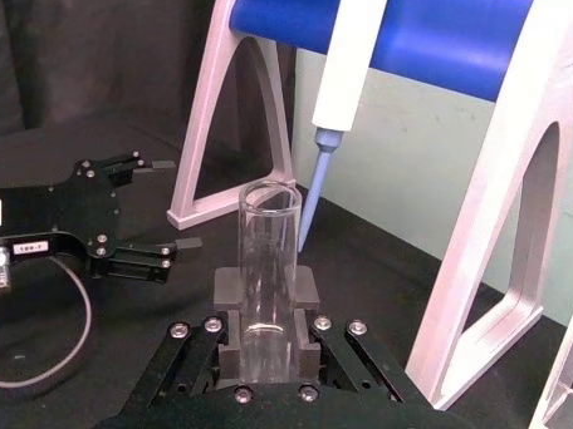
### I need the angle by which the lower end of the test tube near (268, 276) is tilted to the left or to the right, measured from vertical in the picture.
0 deg

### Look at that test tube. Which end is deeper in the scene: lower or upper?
the lower end

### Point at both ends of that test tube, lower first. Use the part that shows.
(269, 382) and (268, 181)

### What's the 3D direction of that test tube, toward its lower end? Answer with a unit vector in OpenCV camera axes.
x=-0.01, y=0.93, z=0.37

